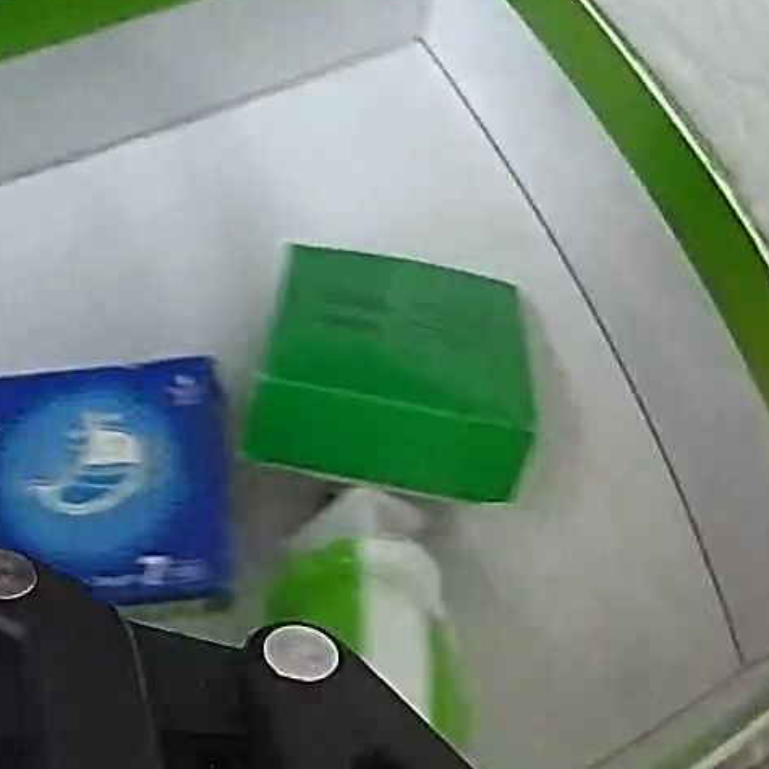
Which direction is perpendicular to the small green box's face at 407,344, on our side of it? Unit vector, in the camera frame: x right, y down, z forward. (0.26, -0.78, -0.57)
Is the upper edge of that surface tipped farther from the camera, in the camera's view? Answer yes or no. yes
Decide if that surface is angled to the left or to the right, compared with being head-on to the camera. to the right
